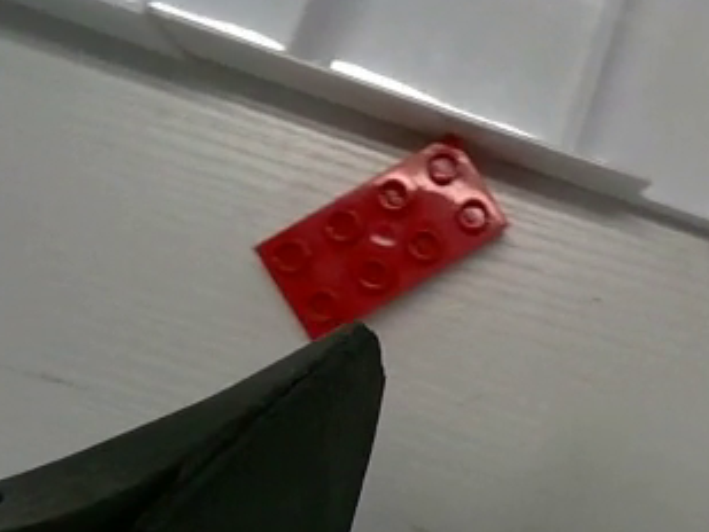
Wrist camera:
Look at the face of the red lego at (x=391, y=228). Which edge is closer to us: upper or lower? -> Lower
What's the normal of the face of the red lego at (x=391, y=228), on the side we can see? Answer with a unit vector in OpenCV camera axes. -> x=-0.14, y=-0.12, z=-0.98
